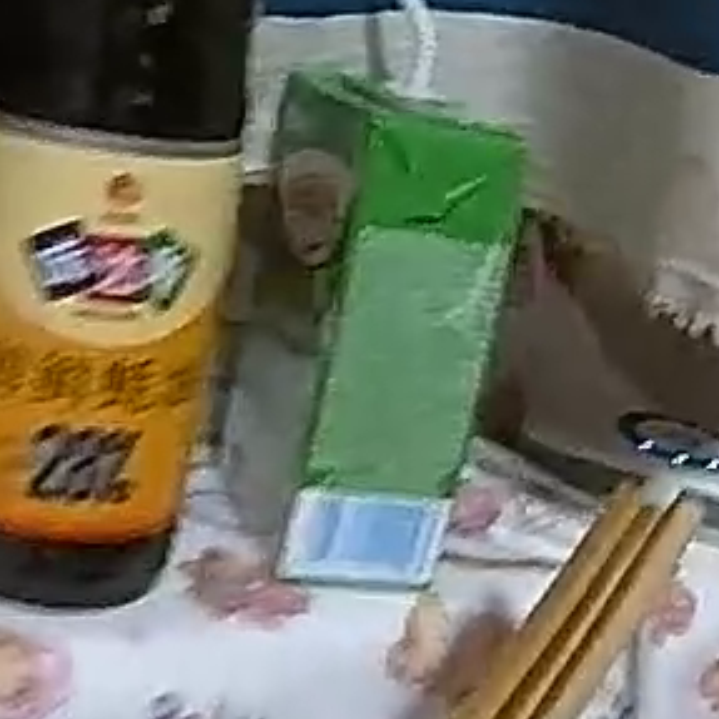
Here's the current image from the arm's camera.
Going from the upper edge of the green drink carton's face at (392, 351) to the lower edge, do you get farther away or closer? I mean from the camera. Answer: farther away
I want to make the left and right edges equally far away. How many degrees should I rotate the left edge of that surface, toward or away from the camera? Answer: turn it away from the camera by 22°
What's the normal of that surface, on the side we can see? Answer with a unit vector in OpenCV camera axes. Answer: x=0.33, y=0.32, z=-0.89
